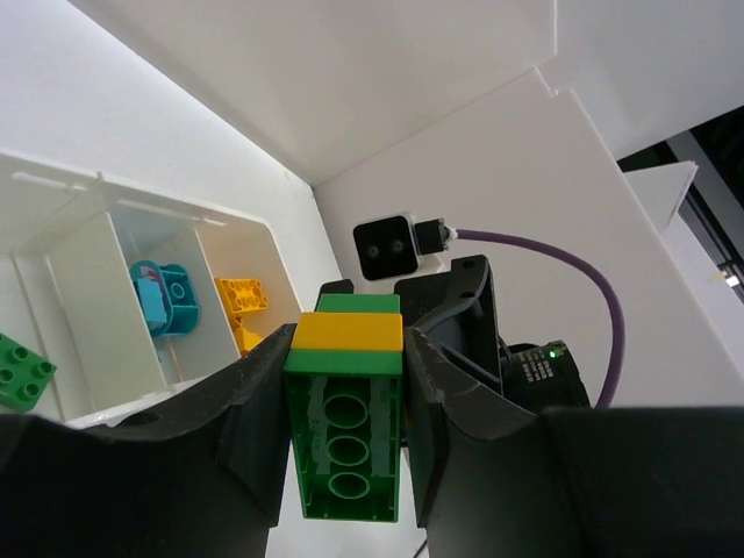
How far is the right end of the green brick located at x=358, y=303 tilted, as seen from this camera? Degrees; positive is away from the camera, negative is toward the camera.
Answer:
-5
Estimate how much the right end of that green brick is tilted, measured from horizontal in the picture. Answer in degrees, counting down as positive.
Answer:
1
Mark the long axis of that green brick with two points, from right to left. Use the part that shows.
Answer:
x=399, y=303 and x=318, y=303
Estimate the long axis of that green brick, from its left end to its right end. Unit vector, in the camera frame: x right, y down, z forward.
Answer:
x=1.00, y=0.01, z=-0.06
